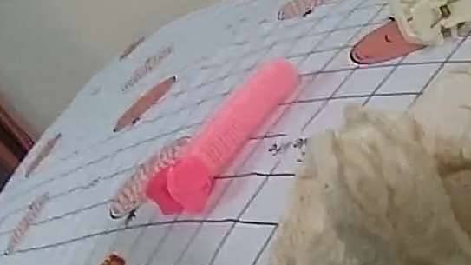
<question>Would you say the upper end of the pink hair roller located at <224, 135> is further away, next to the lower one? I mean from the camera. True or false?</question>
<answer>True</answer>
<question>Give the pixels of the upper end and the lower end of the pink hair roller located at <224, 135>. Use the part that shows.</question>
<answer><293, 64> and <163, 213></answer>
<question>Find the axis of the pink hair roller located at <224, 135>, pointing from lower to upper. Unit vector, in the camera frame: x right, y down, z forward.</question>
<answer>x=0.57, y=-0.67, z=0.48</answer>
